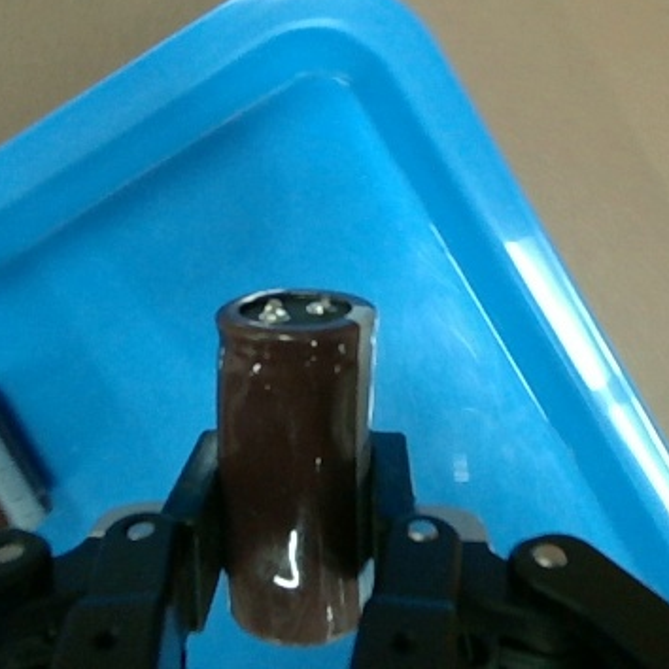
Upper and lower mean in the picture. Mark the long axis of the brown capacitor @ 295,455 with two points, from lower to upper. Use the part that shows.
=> 289,643 and 301,290
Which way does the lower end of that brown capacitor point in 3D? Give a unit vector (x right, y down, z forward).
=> x=-0.04, y=0.97, z=0.25
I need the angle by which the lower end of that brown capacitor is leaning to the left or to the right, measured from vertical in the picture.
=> 2° left
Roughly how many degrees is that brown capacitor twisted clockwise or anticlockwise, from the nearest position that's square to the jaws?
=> 4° clockwise
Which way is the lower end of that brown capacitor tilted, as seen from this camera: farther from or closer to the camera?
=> farther
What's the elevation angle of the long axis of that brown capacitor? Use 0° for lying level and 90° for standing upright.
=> 2°
